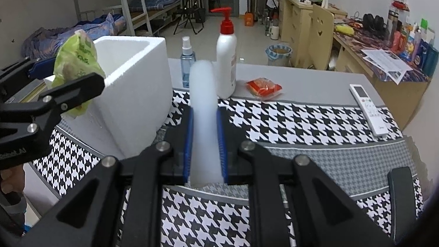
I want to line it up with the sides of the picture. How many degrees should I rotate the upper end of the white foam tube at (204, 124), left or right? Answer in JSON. {"turn": "right", "degrees": 3}
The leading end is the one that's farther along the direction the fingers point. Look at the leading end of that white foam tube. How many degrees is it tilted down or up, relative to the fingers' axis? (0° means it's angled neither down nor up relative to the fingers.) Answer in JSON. {"direction": "up", "degrees": 30}
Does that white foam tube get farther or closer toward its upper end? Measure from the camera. farther
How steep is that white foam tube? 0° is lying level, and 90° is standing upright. 15°
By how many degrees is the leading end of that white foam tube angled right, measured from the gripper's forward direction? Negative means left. -3
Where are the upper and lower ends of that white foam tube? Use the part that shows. (202, 60) and (208, 186)
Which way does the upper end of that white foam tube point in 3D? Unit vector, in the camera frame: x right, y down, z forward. x=-0.09, y=-0.89, z=0.45
